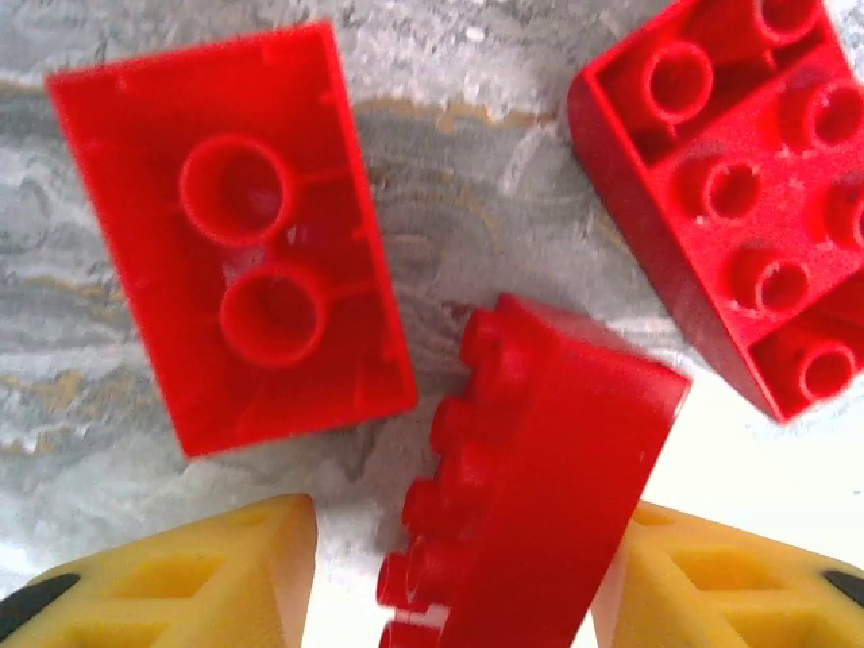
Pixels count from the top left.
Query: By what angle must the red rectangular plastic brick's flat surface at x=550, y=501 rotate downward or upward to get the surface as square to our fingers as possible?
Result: turn it 10 deg down
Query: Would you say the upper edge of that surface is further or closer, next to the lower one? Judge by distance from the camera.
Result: closer
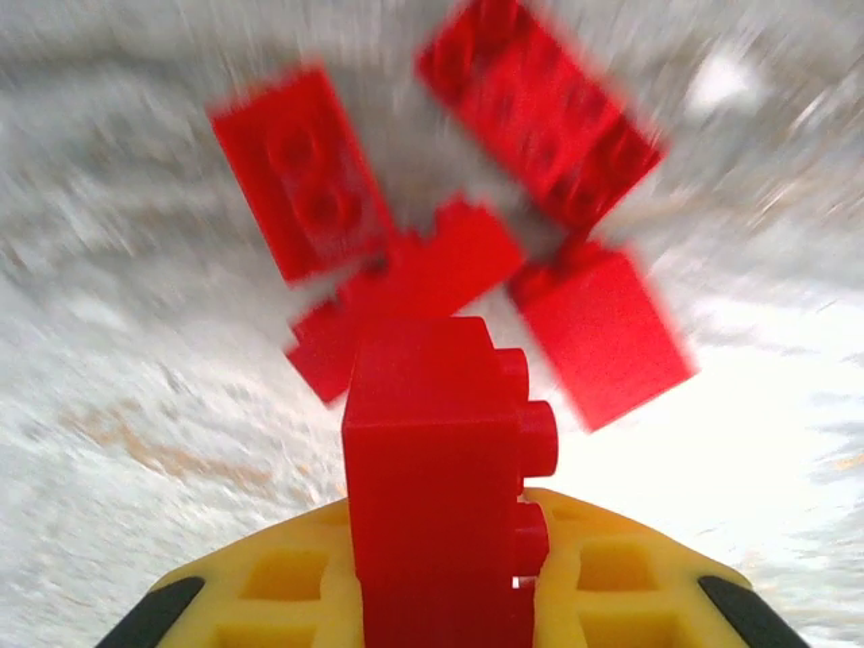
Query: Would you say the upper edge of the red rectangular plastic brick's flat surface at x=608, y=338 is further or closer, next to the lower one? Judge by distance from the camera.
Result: closer
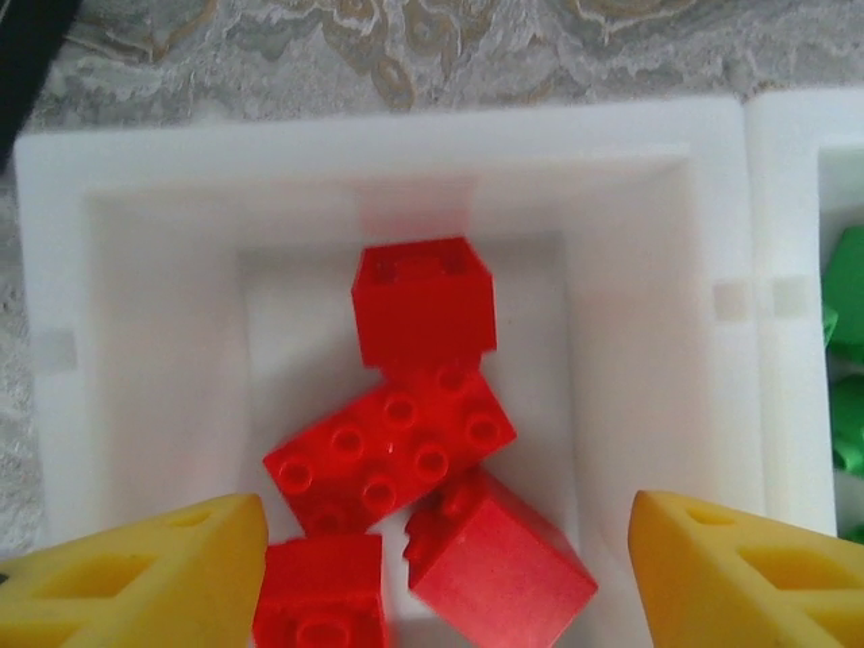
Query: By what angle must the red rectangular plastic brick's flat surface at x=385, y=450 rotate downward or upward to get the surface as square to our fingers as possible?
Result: turn it 26 deg down
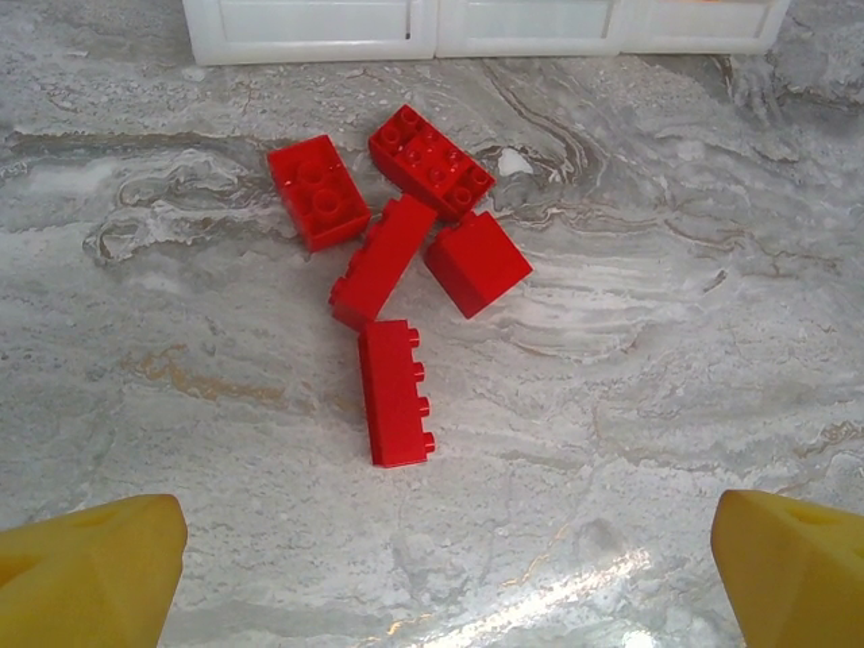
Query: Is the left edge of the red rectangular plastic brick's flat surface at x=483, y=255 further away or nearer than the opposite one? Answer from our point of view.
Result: nearer
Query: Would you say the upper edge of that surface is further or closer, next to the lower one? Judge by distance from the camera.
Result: further
